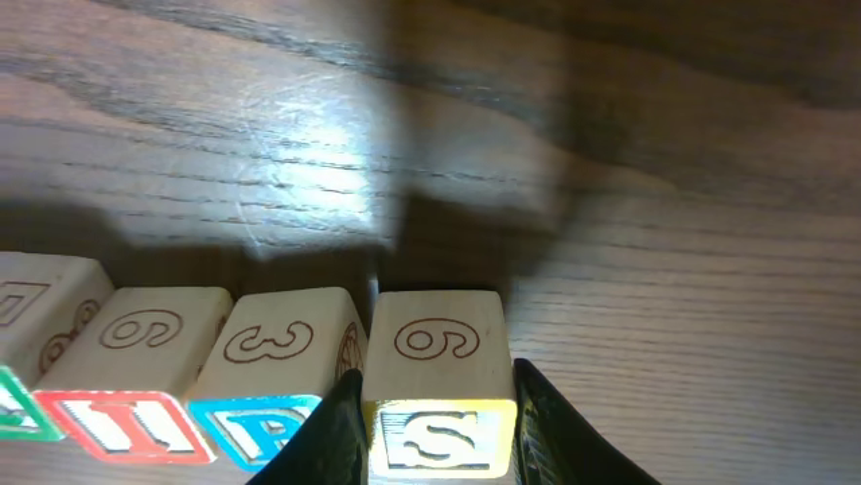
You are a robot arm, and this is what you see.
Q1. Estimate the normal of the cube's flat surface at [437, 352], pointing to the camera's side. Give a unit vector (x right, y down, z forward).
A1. (-0.03, -0.80, -0.60)

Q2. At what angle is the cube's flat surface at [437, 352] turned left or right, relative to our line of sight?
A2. 1° left

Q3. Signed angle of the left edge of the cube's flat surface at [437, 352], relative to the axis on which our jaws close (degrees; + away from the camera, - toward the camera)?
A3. 2

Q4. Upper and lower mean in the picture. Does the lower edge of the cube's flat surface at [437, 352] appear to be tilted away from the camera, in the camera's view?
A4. No

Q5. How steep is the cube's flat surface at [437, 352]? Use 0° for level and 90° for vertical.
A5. 90°

